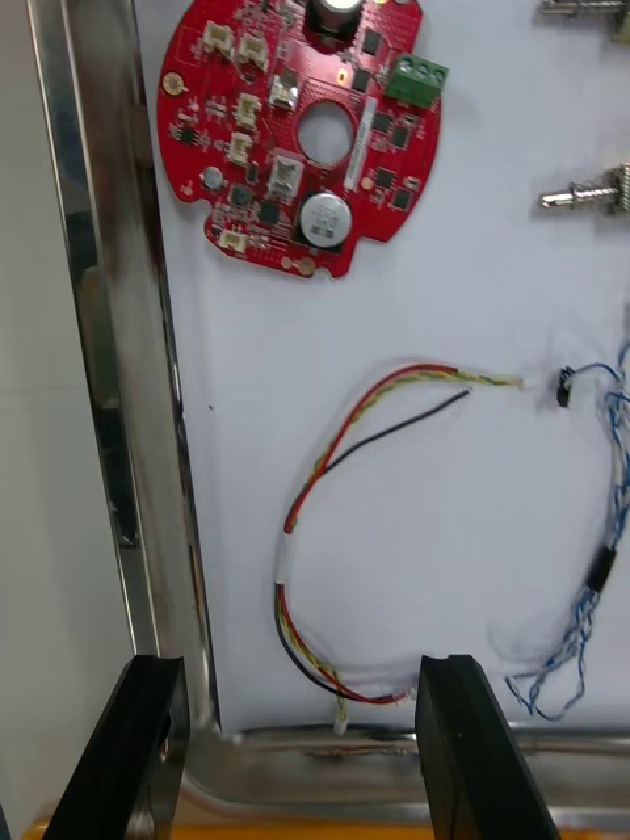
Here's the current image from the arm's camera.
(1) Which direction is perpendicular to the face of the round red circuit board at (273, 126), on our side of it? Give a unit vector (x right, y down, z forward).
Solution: x=0.09, y=0.31, z=-0.95
